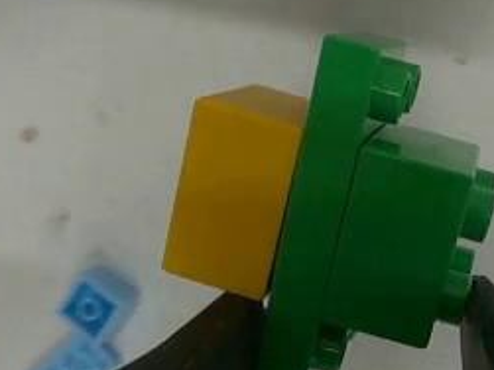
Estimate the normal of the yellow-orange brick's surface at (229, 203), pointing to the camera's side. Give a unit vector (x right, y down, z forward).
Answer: (-0.30, 0.19, -0.93)
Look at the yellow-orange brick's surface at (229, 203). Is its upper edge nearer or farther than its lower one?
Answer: Nearer
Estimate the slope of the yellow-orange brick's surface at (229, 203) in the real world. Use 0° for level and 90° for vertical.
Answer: 6 degrees
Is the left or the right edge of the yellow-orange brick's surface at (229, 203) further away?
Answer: Left
